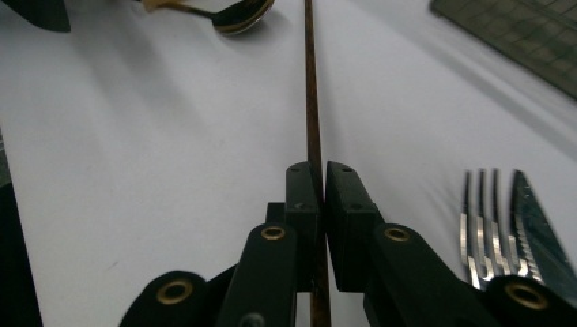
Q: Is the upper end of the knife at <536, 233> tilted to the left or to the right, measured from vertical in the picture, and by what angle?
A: left by 20°
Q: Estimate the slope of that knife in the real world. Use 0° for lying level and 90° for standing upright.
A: 3°
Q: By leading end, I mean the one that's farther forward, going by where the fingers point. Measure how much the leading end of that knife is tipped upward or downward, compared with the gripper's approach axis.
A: up by 41°
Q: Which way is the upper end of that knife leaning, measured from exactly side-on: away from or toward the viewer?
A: away
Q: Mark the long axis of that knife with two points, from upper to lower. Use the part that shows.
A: <513, 171> and <563, 305>
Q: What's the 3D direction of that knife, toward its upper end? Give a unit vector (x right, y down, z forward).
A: (0.09, -0.85, 0.52)
